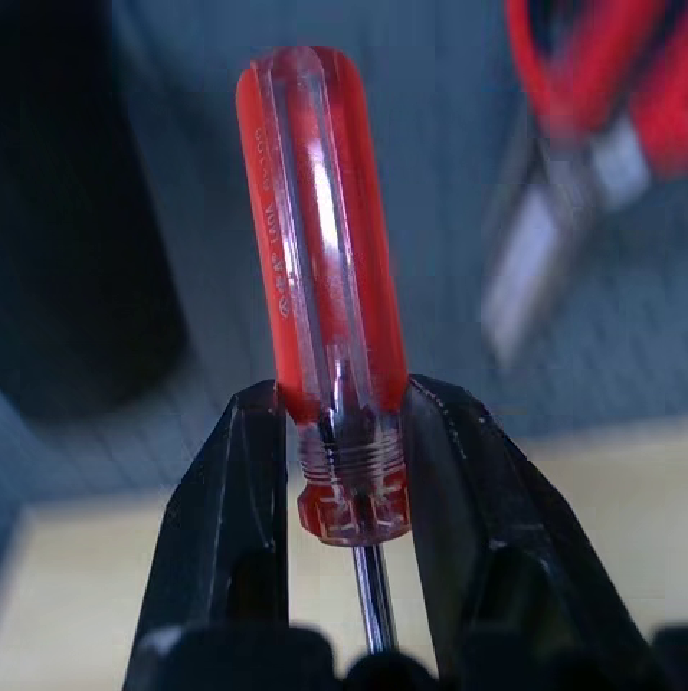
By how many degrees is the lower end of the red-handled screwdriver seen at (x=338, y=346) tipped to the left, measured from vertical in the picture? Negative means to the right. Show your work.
Ends: lower (x=385, y=649); upper (x=291, y=47)
Result: -9
